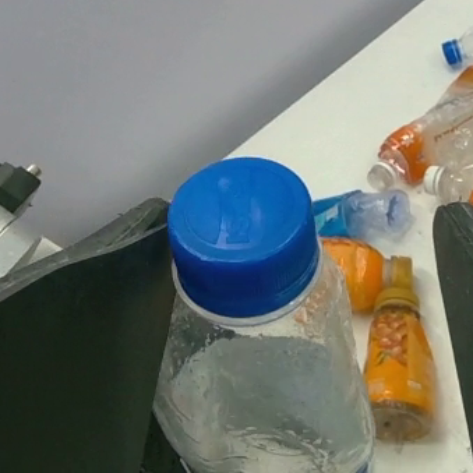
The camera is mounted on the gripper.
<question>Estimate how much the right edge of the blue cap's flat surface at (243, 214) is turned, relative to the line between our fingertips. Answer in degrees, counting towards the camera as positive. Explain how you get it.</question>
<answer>Normal (right, down, forward): (-0.14, -0.60, -0.79)
Line between the fingertips: (0.99, 0.01, -0.13)
Result: 3</answer>
